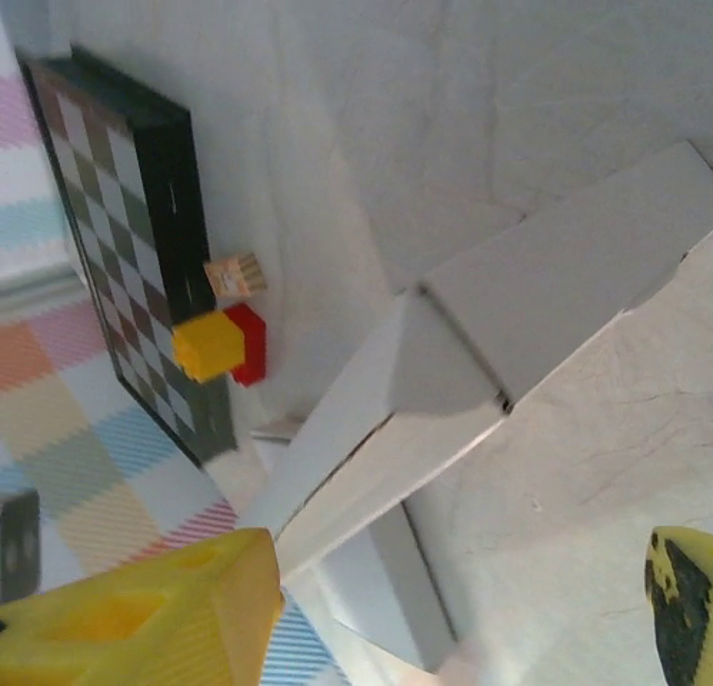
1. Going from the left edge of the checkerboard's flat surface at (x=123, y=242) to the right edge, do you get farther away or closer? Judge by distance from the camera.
closer
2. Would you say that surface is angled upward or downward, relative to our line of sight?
down
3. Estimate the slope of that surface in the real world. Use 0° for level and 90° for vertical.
0°
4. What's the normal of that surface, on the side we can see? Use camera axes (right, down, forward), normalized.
[-0.74, 0.40, -0.54]
